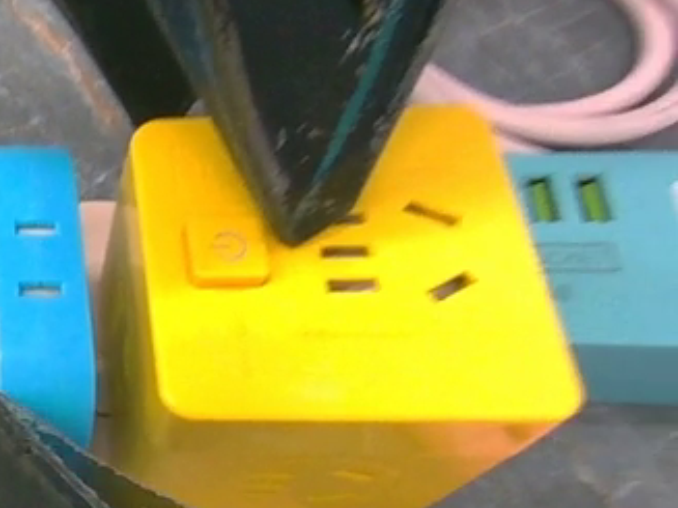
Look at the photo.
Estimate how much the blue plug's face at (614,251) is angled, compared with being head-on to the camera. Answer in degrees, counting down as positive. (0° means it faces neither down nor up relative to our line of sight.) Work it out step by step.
Normal (right, down, forward): [0.26, -0.50, -0.83]
Result: -33
